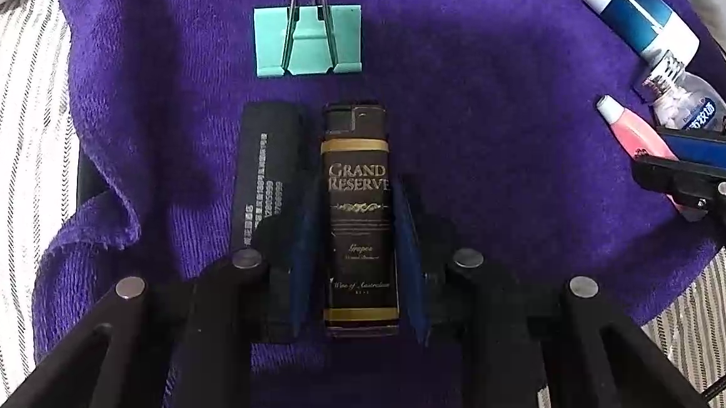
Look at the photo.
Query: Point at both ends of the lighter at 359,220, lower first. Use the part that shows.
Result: 359,335 and 358,104
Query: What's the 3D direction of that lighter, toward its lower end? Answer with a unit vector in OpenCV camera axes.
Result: (0.01, 0.98, -0.18)
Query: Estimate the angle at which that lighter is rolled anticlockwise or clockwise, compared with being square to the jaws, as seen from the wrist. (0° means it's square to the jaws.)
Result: 0 degrees.
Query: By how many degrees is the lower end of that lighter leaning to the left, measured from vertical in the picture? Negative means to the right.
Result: 0
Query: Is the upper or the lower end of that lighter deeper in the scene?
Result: Upper.
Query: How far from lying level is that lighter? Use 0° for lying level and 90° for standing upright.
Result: 3 degrees.
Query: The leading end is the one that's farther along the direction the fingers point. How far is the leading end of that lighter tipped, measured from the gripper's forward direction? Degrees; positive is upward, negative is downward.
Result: 47
